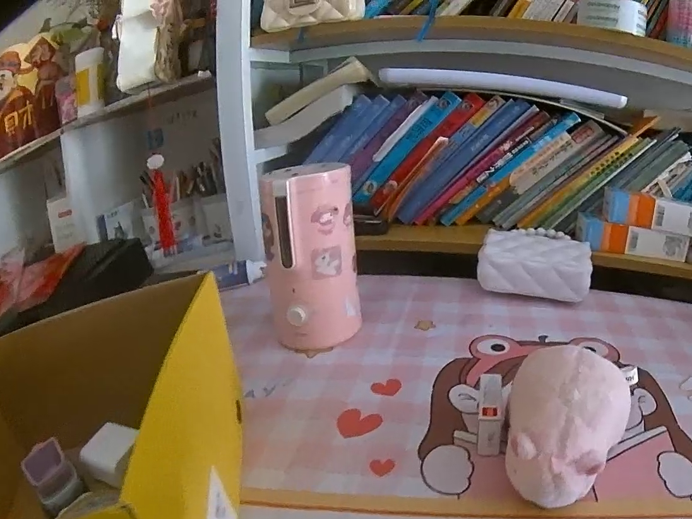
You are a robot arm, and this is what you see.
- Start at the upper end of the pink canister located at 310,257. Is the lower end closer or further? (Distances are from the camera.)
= further
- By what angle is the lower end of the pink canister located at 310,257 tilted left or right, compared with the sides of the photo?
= right by 8 deg
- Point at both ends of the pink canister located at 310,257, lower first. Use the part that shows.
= 324,349 and 300,165
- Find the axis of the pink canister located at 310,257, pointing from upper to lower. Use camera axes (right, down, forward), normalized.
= [0.12, 0.94, 0.31]
